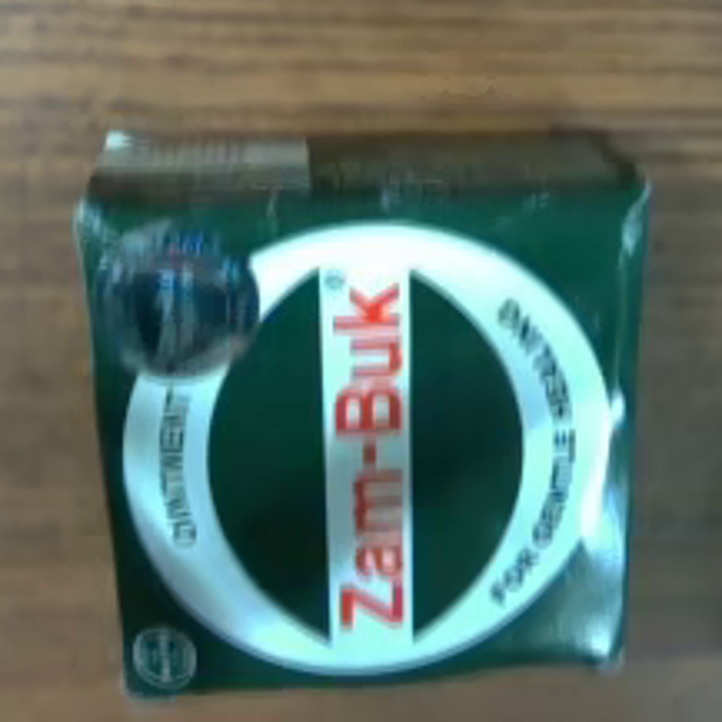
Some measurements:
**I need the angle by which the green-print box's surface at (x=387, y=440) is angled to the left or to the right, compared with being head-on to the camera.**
6 degrees to the right

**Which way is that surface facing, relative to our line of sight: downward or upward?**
downward

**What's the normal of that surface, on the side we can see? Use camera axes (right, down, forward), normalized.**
[0.06, 0.43, -0.90]

